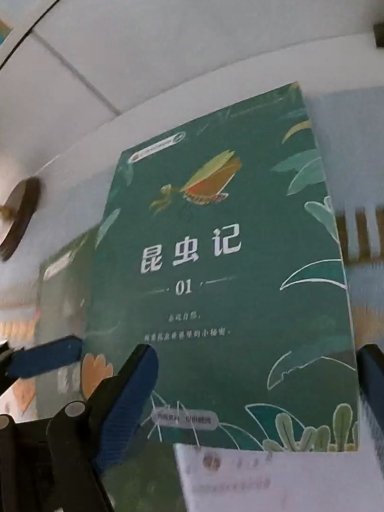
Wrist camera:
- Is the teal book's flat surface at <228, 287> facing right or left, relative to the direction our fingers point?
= left
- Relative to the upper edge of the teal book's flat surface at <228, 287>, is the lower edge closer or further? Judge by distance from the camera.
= closer
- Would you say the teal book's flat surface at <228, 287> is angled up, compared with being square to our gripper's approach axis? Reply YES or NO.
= YES
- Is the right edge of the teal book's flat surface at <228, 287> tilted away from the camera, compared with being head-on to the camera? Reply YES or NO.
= NO
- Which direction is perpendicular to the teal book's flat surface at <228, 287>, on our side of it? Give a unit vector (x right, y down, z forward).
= (-0.54, -0.38, -0.75)
